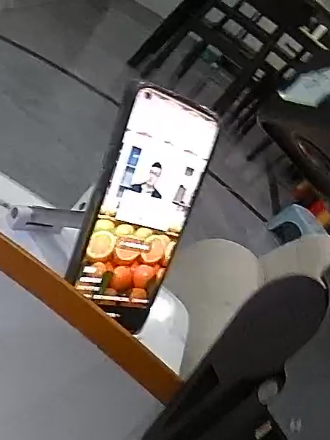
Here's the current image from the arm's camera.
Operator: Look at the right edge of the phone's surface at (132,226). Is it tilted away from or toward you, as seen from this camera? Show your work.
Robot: Normal (right, down, forward): [0.57, 0.30, -0.76]
Result: Away from me.
